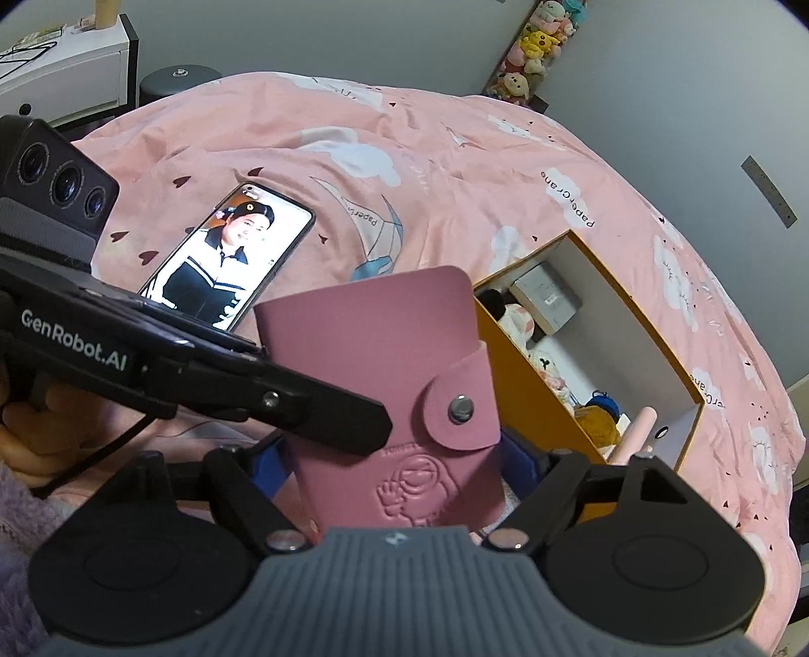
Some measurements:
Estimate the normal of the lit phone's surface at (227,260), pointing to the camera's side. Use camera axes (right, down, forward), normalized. [0.41, -0.44, -0.80]
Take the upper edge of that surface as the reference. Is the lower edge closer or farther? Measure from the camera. closer
